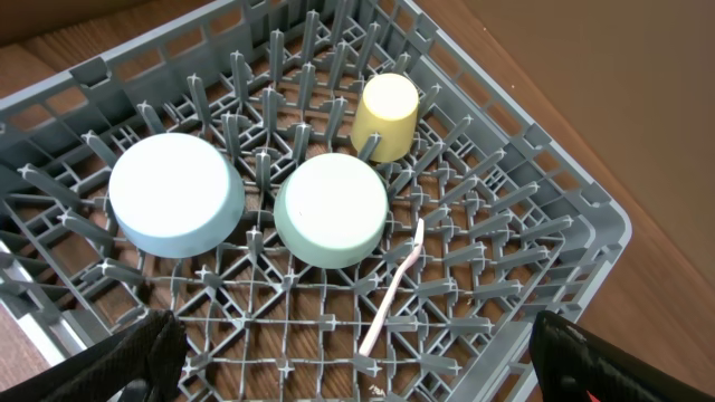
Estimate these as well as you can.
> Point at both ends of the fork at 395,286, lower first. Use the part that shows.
360,354 and 428,222
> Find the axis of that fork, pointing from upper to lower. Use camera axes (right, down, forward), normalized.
[-0.48, 0.84, -0.26]
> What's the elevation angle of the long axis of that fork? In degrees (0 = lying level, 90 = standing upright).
6°
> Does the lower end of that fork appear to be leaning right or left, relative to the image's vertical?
left
